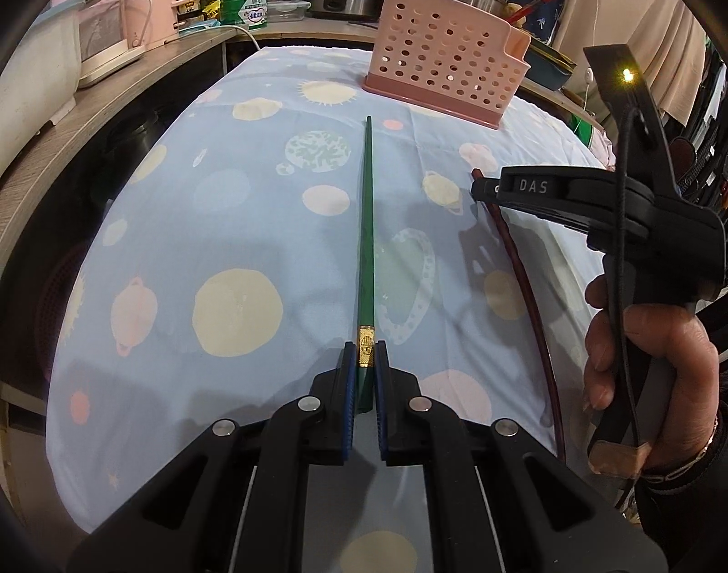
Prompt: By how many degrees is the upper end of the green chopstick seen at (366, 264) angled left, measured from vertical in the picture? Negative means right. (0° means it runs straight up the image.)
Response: -1

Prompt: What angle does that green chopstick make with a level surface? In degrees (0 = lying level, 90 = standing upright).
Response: 1 degree

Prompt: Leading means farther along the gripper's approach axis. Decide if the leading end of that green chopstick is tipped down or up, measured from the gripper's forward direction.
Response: Up

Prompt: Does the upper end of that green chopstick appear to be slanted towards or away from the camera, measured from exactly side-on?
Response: Away from the camera

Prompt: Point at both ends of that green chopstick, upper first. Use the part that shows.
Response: (368, 116) and (365, 412)

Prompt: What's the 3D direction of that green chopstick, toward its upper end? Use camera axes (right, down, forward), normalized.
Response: x=0.01, y=-0.87, z=0.49

